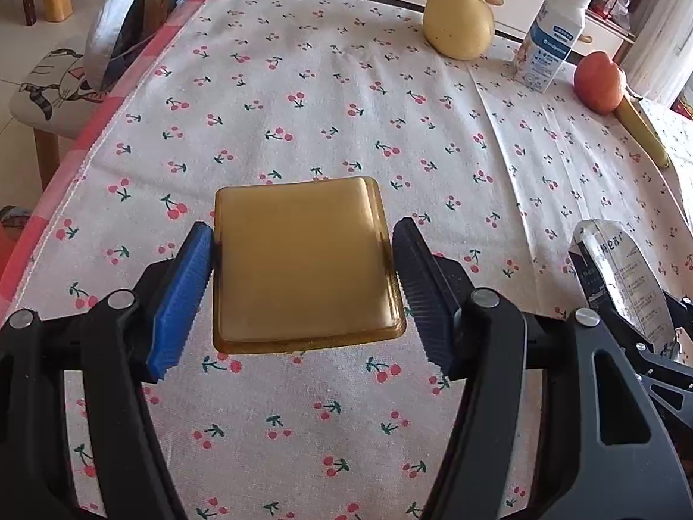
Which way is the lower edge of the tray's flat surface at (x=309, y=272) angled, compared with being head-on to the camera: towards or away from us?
towards us

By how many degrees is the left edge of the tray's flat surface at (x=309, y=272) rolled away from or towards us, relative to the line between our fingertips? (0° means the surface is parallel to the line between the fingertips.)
2 degrees away from us

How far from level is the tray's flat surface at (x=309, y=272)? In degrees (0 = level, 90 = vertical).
12 degrees

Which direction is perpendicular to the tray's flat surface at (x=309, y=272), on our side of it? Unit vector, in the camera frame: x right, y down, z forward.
x=0.08, y=-0.30, z=-0.95

